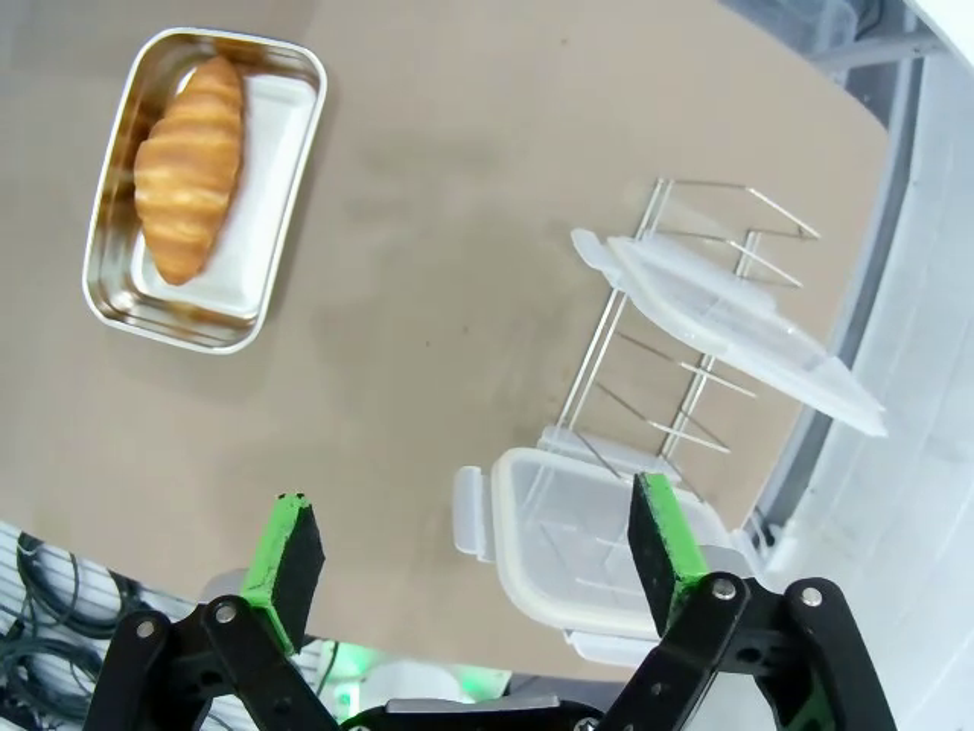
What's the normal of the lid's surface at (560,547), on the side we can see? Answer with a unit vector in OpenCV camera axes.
[0.47, -0.80, -0.39]

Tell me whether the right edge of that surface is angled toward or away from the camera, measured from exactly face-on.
Away from the camera.

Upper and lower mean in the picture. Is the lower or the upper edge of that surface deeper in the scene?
The upper edge.

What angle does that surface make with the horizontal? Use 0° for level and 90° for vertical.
74°.

